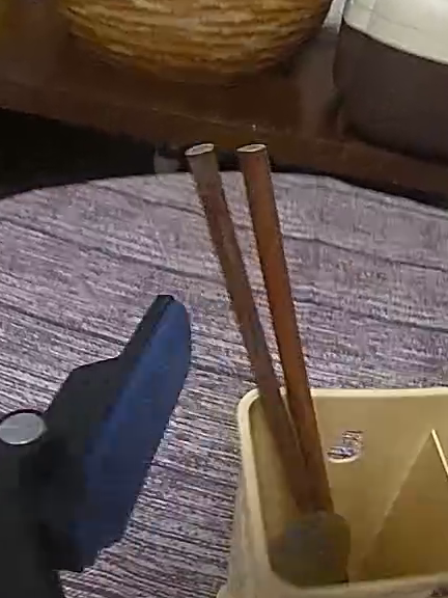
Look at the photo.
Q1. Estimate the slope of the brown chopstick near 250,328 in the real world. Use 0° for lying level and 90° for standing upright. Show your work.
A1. Ends: upper 201,144; lower 308,508
Axis, lower to upper (right, down, forward): [-0.24, -0.85, -0.46]
Up: [0.12, -0.73, -0.67]
Result: 65 deg.

